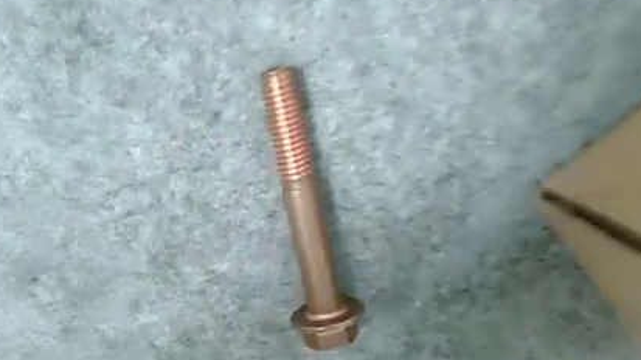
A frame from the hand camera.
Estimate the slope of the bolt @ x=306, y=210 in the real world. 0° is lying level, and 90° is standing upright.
2 deg
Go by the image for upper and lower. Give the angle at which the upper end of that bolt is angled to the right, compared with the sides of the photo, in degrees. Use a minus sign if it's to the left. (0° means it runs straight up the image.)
-12
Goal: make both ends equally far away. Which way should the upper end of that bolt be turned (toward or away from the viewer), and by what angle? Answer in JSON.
{"turn": "away", "degrees": 17}
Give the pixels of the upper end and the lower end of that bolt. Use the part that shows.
x=274, y=67 and x=336, y=346
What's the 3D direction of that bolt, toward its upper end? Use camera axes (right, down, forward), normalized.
[-0.21, -0.95, -0.24]
